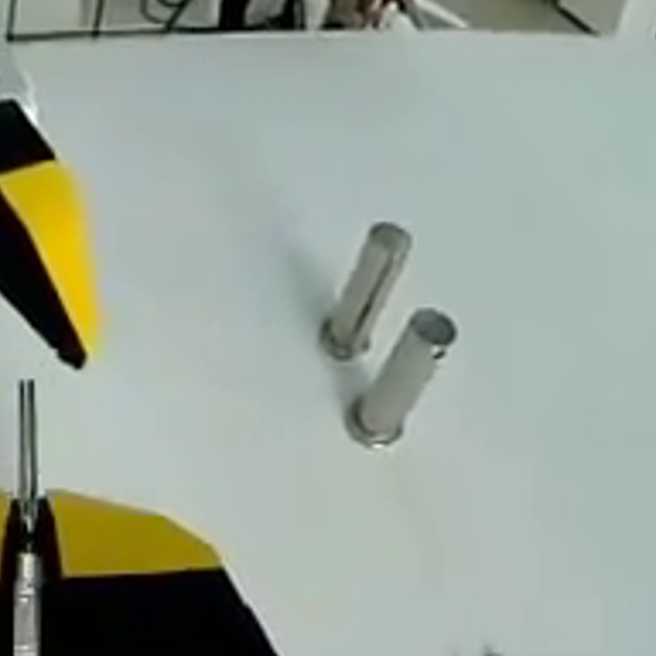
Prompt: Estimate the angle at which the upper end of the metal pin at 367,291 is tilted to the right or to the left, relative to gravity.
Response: Right by 1°.

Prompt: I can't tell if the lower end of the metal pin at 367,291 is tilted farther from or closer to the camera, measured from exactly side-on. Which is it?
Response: Farther.

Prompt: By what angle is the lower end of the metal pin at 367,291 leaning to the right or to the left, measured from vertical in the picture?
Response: Left by 26°.

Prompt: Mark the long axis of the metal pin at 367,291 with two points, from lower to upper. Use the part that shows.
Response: 334,355 and 398,225

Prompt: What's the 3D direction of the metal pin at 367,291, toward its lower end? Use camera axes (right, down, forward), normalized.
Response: x=-0.33, y=0.65, z=0.68

